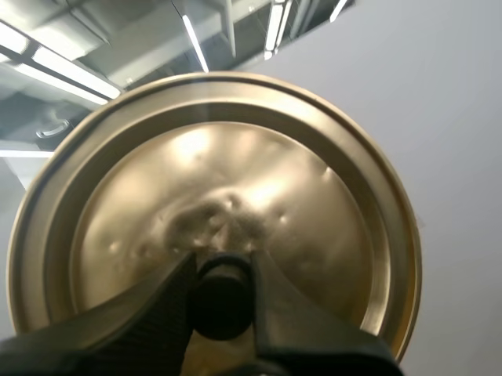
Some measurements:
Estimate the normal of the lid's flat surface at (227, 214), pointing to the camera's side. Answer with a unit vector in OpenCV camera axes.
(0.01, 0.01, -1.00)
